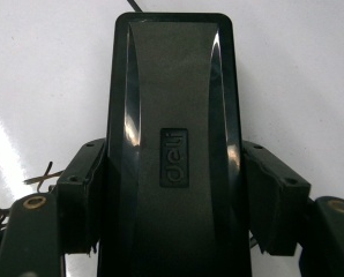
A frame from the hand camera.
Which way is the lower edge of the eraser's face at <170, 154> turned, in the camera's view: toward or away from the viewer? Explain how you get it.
Normal (right, down, forward): [0.06, -0.27, -0.96]
Result: toward

